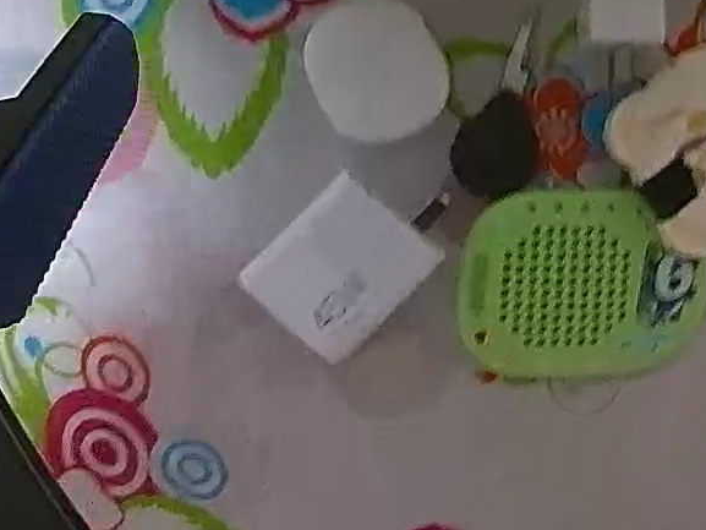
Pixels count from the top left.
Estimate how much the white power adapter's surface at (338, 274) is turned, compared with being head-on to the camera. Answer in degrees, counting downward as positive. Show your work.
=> Normal (right, down, forward): x=-0.10, y=0.10, z=-0.99
Result: 6
